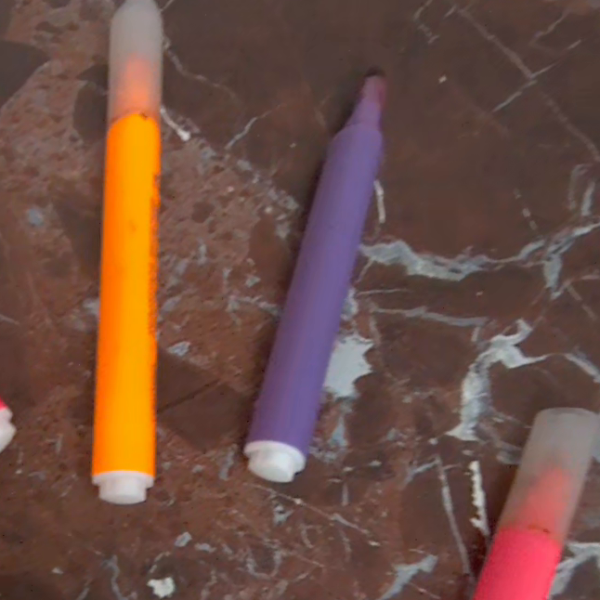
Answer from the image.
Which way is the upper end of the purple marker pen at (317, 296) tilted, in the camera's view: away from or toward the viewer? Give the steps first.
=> Ends: upper (374, 76); lower (270, 480)
Axis, lower to upper (right, down, forward): (0.20, -0.83, 0.52)
Result: Away.
